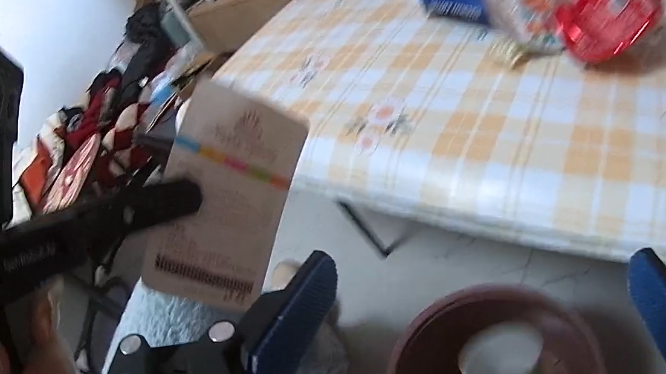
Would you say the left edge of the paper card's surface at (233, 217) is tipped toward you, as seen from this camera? yep
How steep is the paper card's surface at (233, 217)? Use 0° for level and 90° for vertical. 73°
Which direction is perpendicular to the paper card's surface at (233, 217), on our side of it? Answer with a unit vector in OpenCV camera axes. [0.48, 0.09, -0.87]
